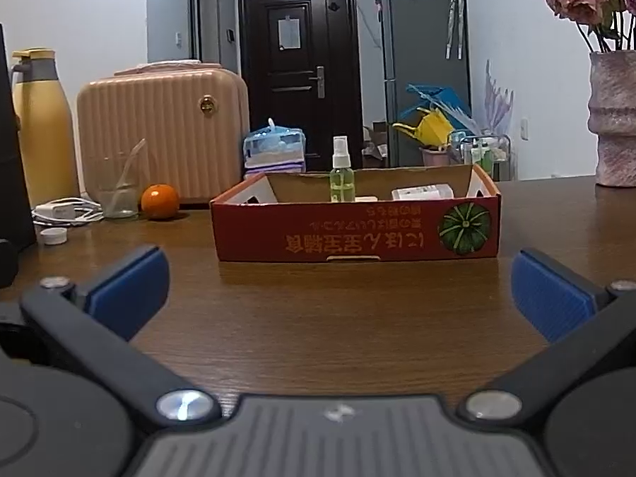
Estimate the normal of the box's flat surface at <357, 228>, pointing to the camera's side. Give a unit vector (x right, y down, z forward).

(-0.17, 0.34, -0.93)

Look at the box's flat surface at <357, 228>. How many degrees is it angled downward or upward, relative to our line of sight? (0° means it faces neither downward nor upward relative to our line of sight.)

down by 19°

